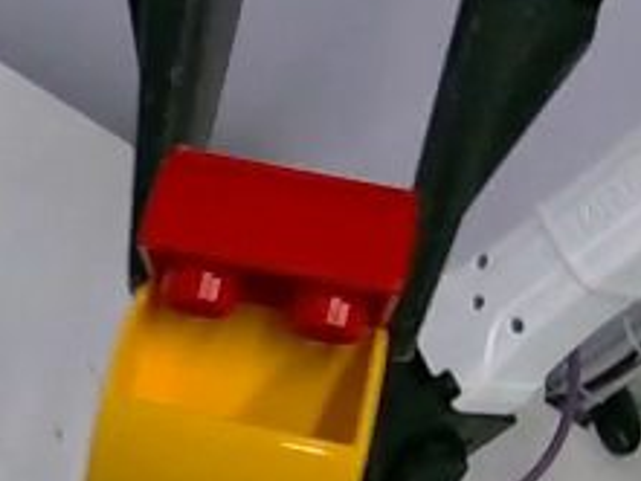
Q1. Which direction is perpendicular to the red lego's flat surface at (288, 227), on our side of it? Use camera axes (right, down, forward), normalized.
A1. [0.11, -0.60, -0.79]

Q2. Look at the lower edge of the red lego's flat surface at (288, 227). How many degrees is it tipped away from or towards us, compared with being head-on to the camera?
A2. Towards us by 38°.

